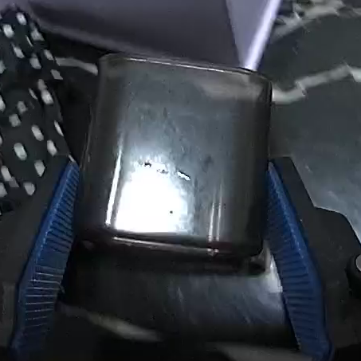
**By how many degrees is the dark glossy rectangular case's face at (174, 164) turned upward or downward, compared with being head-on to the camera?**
up by 21°

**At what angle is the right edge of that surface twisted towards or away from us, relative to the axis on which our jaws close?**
towards by 8°

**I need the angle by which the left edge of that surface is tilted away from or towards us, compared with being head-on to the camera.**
away by 8°

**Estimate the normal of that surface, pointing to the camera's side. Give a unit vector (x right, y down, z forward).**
(-0.12, -0.32, -0.94)

